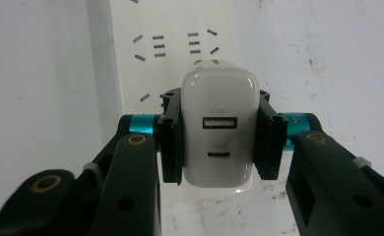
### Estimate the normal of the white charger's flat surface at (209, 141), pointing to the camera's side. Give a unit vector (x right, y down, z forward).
[-0.08, 0.26, -0.96]

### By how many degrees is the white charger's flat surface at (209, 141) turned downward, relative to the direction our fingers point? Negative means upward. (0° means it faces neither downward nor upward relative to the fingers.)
-3

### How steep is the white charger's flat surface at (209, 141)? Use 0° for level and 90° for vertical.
19°.

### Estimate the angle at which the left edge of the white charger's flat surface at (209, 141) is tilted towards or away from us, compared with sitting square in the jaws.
4° away.

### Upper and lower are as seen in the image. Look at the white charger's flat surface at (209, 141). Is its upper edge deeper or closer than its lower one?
Closer.

